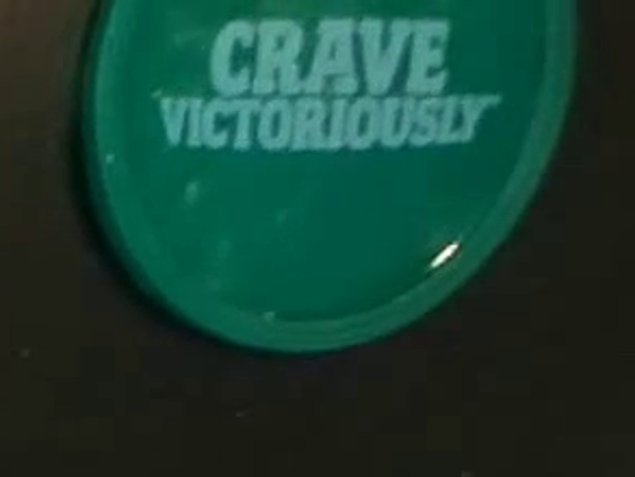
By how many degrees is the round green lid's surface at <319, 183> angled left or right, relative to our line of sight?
Right by 32°.
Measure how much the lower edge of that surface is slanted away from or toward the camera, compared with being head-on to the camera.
Toward the camera by 1°.
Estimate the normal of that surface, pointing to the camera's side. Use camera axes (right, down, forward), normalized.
(0.54, 0.01, -0.84)
